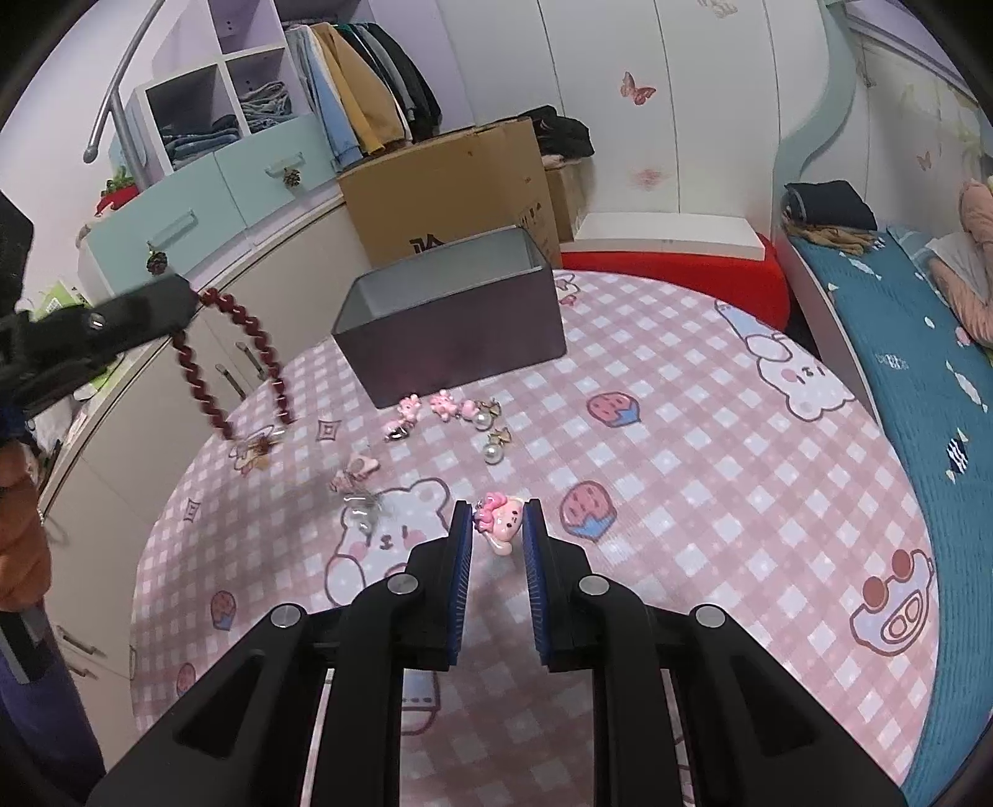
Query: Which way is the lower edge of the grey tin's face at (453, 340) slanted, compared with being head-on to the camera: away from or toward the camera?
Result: Away from the camera.
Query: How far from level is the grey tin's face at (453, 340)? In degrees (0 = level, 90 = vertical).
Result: 90°.
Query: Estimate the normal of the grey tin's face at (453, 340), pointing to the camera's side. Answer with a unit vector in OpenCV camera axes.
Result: (0.13, 0.66, -0.74)
